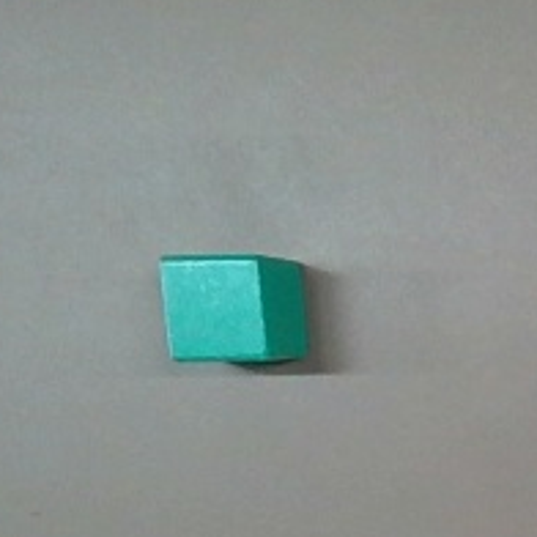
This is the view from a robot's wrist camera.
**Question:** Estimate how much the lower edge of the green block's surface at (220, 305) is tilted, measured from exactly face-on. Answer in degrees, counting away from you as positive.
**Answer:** -1

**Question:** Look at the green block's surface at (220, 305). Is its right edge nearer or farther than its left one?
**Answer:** Nearer.

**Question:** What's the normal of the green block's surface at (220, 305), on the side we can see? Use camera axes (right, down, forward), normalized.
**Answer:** x=-0.38, y=-0.05, z=-0.92

